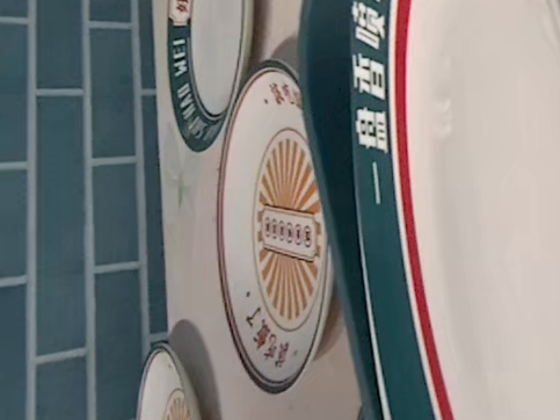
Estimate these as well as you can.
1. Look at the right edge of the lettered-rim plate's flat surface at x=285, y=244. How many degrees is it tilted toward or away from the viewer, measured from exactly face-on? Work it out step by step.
Normal (right, down, forward): (-0.93, 0.04, -0.35)
Result: toward by 69°
